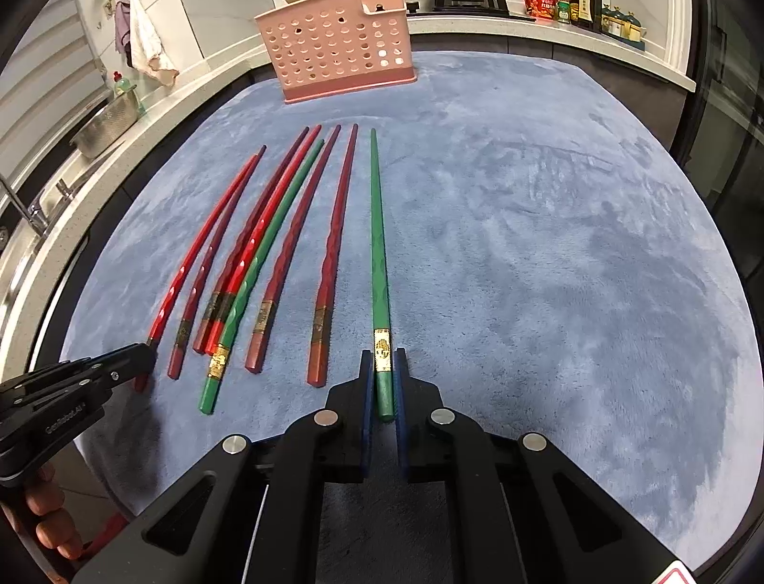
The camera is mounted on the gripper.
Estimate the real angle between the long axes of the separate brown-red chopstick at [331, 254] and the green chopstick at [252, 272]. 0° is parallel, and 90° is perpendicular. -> 8 degrees
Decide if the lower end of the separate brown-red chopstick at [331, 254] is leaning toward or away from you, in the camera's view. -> toward
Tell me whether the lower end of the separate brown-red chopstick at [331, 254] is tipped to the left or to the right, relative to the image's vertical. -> left
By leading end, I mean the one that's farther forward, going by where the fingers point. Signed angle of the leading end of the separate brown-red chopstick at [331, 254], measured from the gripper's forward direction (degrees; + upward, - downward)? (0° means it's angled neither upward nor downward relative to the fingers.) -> 42
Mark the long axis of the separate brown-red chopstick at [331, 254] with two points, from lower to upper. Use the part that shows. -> [315, 386] and [355, 124]
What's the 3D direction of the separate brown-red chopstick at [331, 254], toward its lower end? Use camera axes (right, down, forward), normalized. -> x=-0.02, y=0.85, z=-0.53
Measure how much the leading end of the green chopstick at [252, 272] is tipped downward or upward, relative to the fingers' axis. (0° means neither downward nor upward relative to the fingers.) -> up by 44 degrees
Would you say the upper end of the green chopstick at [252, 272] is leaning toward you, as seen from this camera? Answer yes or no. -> no
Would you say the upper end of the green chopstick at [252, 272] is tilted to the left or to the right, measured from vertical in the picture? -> right
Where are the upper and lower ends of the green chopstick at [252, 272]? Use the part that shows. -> [322, 139] and [204, 413]
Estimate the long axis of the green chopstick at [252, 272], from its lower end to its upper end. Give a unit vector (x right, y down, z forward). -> x=0.15, y=-0.85, z=0.50
